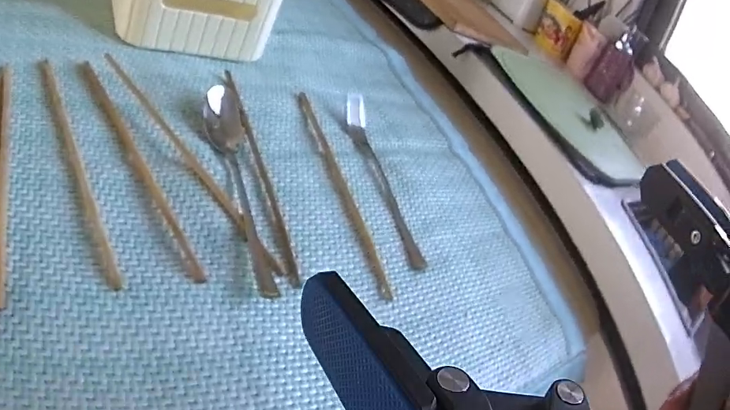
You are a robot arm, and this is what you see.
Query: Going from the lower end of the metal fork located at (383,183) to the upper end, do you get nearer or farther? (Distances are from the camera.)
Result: Farther.
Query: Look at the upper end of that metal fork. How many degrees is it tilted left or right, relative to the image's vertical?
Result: 25° left.
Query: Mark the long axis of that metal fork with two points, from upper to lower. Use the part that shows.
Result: (341,98) and (419,270)
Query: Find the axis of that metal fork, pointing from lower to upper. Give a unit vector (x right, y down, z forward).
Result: x=-0.33, y=-0.75, z=0.57
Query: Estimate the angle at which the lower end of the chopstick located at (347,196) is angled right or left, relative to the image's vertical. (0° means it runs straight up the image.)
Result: 24° right.
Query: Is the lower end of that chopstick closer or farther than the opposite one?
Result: Closer.
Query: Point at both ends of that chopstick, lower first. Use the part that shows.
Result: (389,301) and (297,94)
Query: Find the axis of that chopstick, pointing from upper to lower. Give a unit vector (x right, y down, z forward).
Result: x=0.38, y=0.76, z=-0.53
